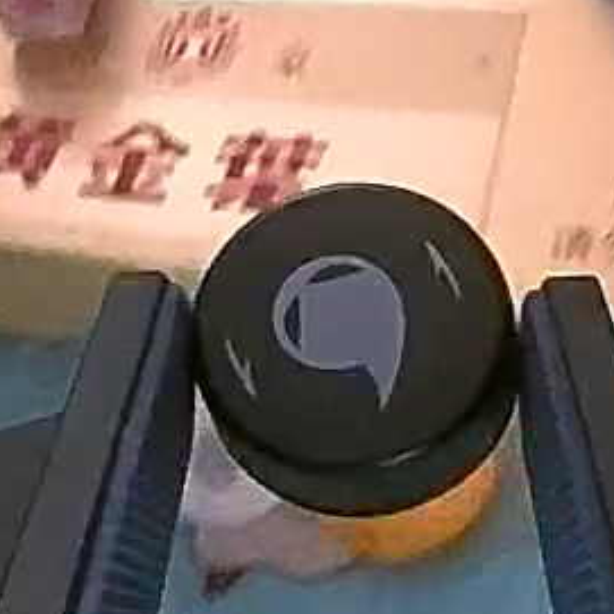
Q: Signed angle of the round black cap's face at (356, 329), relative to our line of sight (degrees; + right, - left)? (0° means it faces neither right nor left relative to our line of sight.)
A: -7
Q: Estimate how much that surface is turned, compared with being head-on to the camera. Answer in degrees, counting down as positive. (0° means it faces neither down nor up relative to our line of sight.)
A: -22
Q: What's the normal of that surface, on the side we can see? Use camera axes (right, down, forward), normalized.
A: [-0.14, -0.38, -0.91]
